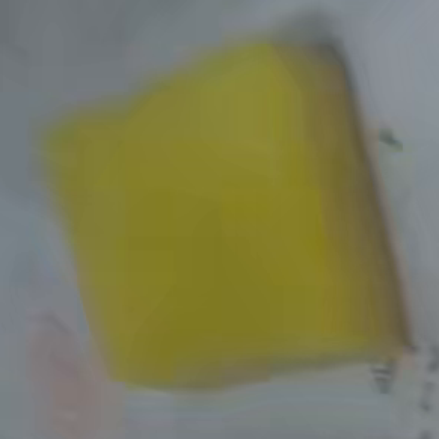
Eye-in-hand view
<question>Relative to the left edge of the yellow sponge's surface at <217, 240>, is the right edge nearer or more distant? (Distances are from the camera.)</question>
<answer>Nearer</answer>
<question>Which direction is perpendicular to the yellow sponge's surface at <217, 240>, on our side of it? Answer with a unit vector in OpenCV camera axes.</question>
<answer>[-0.89, 0.02, -0.46]</answer>
